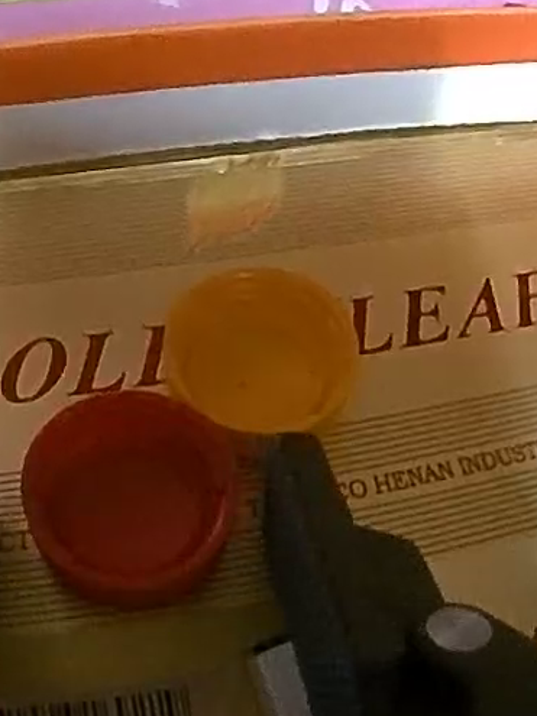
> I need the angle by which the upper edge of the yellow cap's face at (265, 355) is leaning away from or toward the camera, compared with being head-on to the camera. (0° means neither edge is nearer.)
away by 24°
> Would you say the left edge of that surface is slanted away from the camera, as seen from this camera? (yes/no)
no
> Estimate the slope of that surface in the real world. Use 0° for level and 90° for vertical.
5°
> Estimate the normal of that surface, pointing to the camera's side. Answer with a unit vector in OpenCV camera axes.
x=0.15, y=-0.40, z=-0.91
